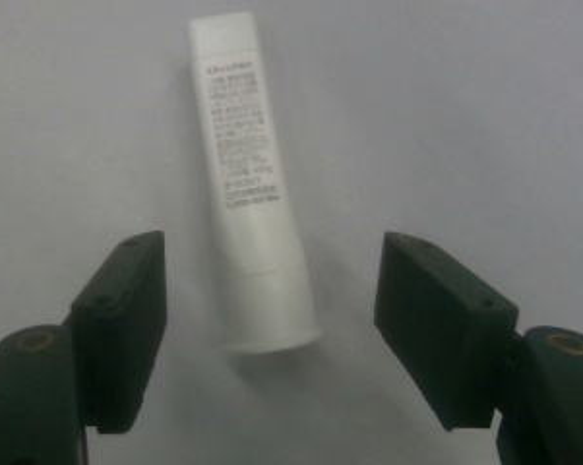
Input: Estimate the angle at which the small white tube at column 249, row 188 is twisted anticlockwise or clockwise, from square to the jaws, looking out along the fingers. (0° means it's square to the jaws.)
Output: Anticlockwise by 12 degrees
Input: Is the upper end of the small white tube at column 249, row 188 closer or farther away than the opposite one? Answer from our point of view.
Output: Farther away
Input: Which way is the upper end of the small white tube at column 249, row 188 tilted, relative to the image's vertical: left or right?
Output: Left
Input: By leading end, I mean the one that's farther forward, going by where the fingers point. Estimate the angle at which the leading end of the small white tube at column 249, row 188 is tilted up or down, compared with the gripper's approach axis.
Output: Up by 64 degrees
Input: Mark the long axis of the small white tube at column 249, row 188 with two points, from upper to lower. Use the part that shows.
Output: column 215, row 15 and column 280, row 349
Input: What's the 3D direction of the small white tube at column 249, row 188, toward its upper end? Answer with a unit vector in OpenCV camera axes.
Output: x=-0.20, y=-0.97, z=0.11
